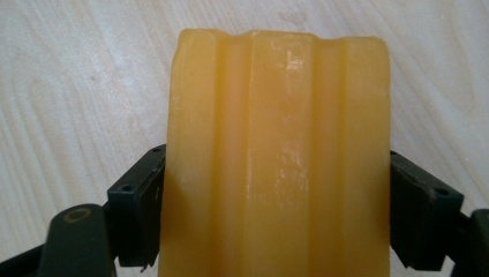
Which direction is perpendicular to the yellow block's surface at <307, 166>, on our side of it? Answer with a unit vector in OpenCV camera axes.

[0.11, -0.02, -0.99]

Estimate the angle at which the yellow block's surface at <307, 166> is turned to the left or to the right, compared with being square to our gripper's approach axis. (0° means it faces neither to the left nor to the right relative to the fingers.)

To the right by 6 deg

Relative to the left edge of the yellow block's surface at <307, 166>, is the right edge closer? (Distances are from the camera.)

No

